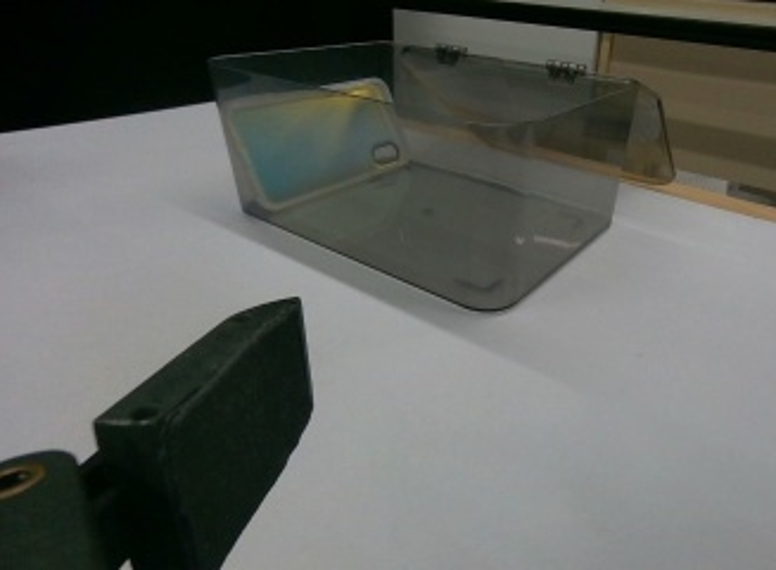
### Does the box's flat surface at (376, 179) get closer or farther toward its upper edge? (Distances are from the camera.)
Closer.

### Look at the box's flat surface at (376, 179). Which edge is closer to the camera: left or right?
Right.

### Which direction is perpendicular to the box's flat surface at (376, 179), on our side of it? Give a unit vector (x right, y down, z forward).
[-0.68, 0.42, -0.59]

